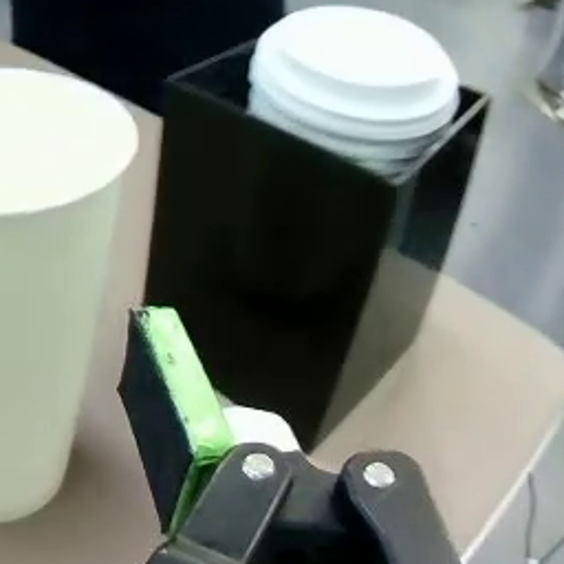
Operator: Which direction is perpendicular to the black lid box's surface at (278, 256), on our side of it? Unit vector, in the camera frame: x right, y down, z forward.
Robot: x=-0.55, y=0.44, z=-0.71
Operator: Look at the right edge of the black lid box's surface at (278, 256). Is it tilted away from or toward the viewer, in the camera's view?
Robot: Toward.
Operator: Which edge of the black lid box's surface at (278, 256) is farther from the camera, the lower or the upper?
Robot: Lower.
